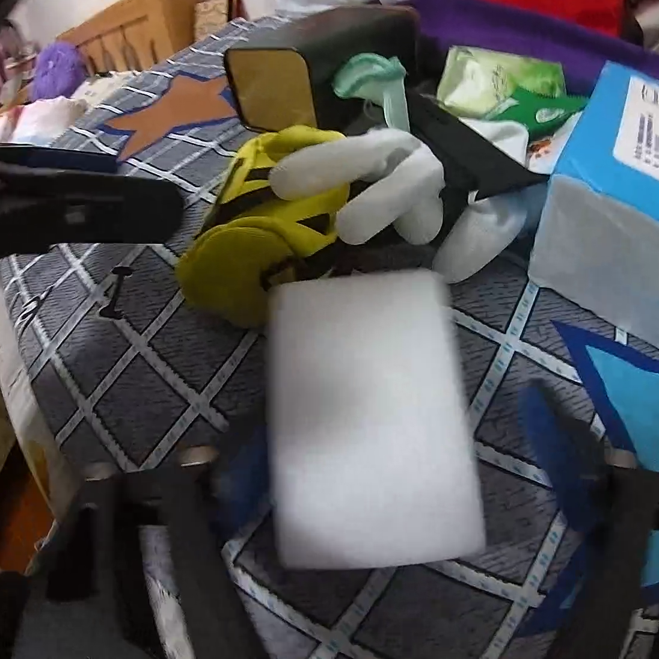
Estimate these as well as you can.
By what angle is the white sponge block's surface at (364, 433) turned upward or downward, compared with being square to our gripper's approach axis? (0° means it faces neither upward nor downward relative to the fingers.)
44° up
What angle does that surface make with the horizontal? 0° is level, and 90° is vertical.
5°
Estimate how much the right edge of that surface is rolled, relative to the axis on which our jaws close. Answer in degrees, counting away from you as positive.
0
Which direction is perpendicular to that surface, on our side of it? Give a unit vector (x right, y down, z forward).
x=-0.19, y=-0.38, z=-0.90
